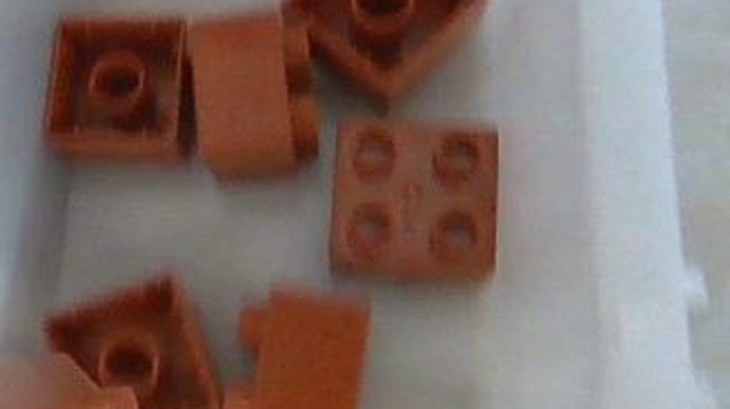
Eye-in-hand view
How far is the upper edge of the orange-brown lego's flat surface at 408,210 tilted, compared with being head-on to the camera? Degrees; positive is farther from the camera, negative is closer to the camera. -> 12
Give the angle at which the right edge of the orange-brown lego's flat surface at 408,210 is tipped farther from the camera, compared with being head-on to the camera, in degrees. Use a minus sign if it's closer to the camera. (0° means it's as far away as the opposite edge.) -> 7
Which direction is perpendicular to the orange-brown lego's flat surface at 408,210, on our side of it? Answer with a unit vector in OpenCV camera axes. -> [0.08, -0.21, -0.97]
